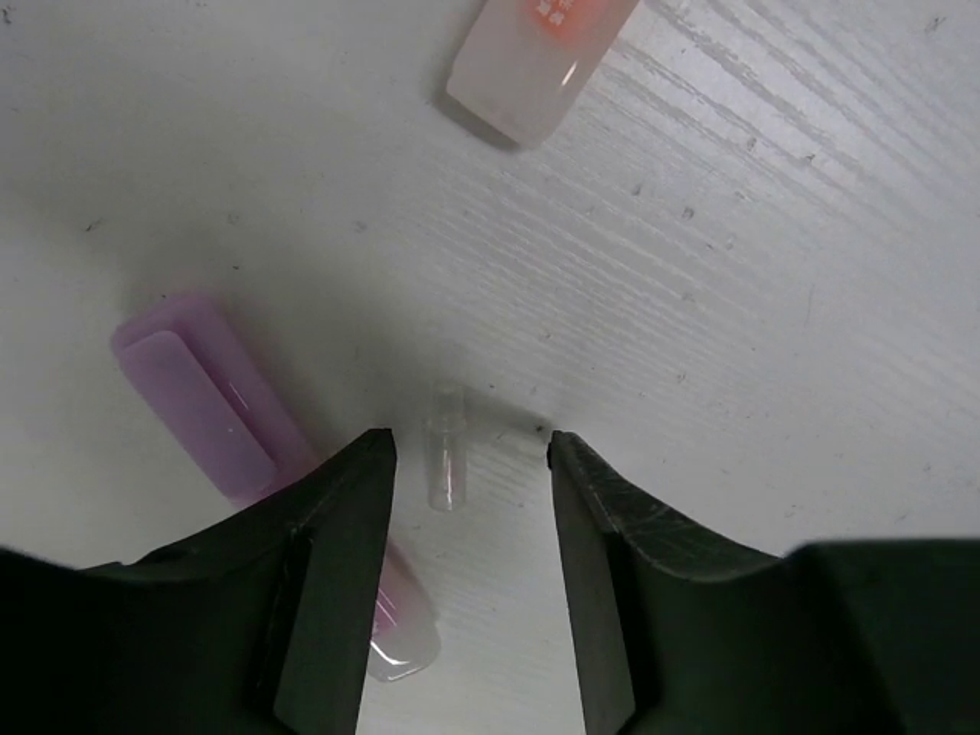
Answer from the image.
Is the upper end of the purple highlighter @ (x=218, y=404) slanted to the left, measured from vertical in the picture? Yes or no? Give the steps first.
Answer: Ends: upper (x=151, y=309); lower (x=280, y=493)
Result: Yes.
